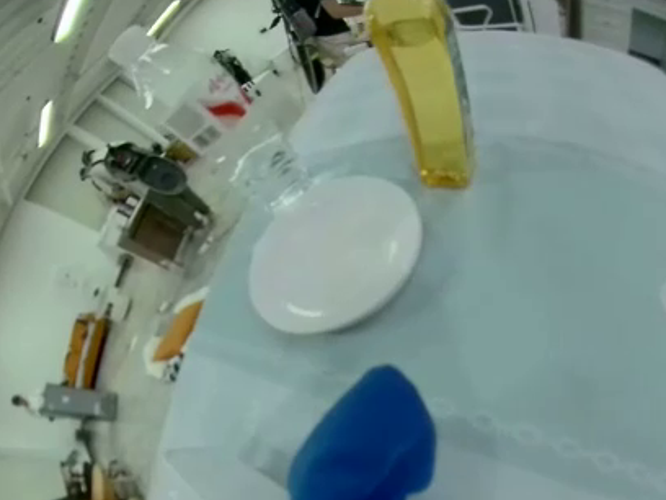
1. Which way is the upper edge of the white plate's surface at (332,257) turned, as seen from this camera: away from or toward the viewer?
away
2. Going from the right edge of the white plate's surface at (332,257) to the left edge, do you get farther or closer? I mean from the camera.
farther
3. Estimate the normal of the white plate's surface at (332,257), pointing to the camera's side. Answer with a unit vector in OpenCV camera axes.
x=-0.46, y=-0.56, z=-0.69
